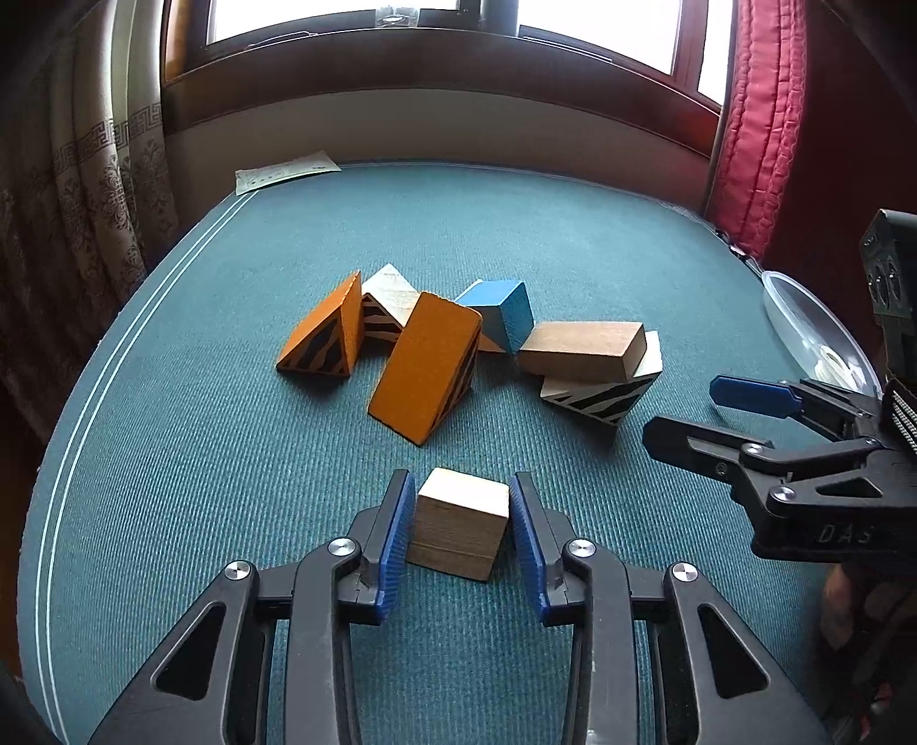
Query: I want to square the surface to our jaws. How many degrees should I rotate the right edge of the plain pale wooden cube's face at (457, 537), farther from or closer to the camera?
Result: Turn it farther from the camera by 10°
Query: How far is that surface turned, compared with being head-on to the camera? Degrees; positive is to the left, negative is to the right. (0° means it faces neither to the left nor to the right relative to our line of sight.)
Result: 11
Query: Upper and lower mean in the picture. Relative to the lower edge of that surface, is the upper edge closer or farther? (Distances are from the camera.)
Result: Closer
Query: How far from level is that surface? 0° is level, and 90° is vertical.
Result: 50°
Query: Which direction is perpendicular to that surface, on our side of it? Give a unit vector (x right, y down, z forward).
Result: x=-0.16, y=0.09, z=-0.98
